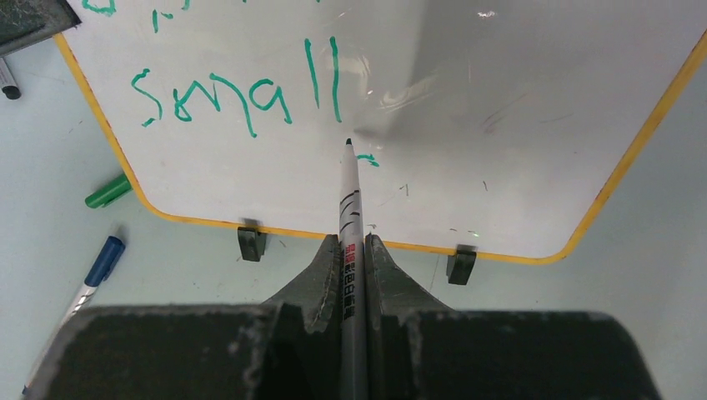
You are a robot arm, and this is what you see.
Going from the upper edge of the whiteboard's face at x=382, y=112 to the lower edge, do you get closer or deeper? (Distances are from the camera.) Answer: Deeper
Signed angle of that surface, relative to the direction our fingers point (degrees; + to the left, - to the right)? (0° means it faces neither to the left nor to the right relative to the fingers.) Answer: 8
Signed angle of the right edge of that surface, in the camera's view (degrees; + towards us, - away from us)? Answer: 6
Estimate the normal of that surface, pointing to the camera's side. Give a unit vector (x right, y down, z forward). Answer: [-0.15, 0.67, -0.73]
